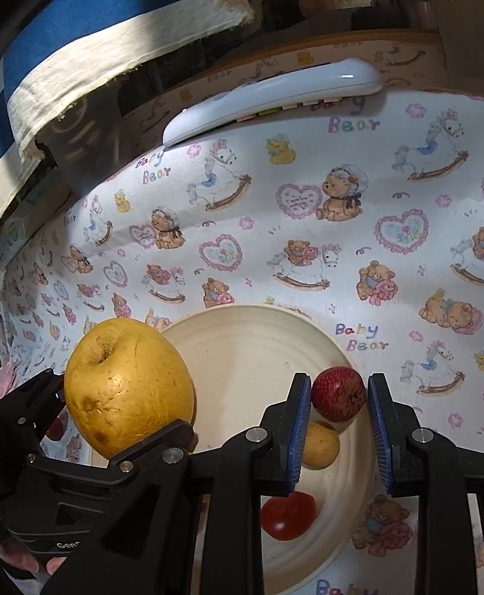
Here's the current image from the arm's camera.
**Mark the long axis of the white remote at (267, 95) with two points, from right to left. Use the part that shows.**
(382, 79) and (158, 135)

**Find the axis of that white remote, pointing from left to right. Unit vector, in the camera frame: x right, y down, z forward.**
[0.85, 0.01, -0.53]

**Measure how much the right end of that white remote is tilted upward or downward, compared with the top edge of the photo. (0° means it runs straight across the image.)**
14° upward

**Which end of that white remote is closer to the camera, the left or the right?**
the right end

